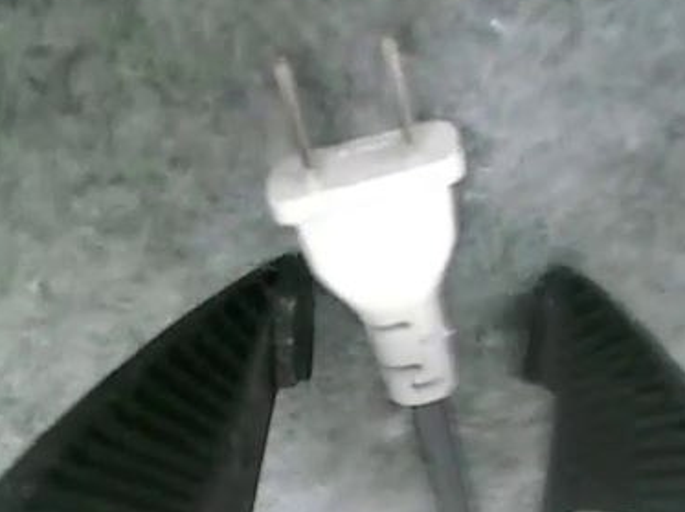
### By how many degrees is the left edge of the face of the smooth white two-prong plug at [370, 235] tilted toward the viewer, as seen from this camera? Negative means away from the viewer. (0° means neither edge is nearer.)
0

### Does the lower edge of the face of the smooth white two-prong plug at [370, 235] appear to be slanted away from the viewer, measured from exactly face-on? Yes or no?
Yes

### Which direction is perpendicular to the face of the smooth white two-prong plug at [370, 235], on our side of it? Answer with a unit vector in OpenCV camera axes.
x=-0.02, y=0.47, z=-0.88

